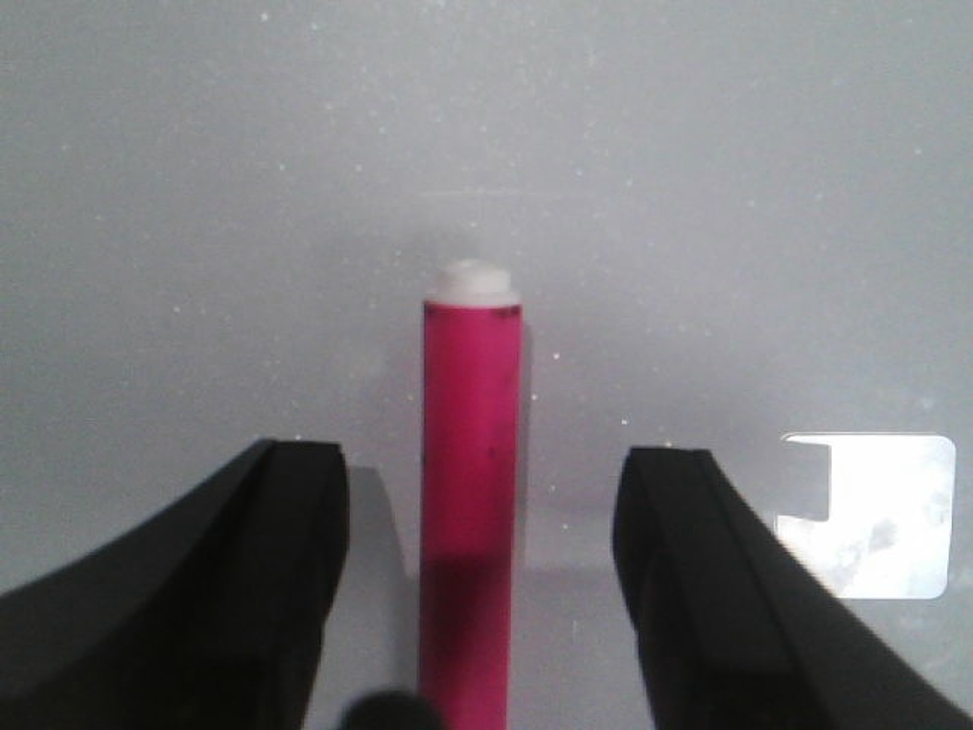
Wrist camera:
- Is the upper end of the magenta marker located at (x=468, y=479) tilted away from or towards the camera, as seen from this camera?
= Towards the camera
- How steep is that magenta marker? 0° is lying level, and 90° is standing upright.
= 4°
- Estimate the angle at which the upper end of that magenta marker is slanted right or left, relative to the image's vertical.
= 1° right
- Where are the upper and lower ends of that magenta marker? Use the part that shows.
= (x=471, y=261) and (x=464, y=729)
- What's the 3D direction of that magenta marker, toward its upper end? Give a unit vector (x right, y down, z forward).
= (0.02, -0.97, -0.24)
